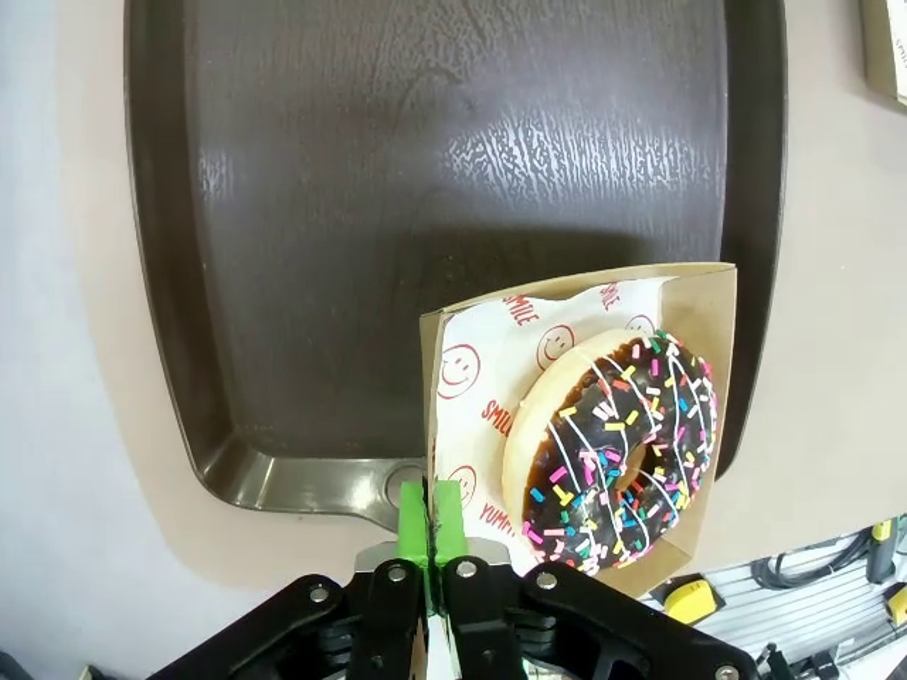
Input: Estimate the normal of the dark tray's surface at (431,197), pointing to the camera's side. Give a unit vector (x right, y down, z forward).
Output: [0.03, 0.37, -0.93]
